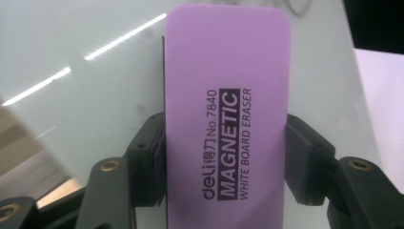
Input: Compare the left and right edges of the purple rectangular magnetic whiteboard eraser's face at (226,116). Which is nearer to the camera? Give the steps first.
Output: Normal (right, down, forward): x=0.09, y=0.08, z=-0.99
Result: The left edge
